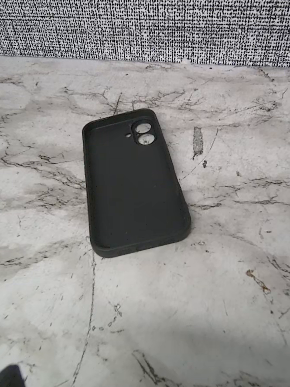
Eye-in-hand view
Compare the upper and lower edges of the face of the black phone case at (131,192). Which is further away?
The upper edge.
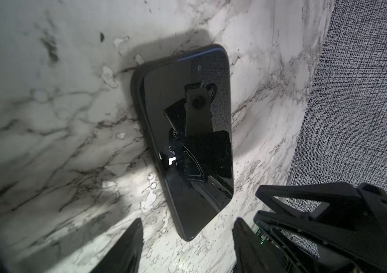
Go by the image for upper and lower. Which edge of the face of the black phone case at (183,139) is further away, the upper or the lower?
The lower edge.
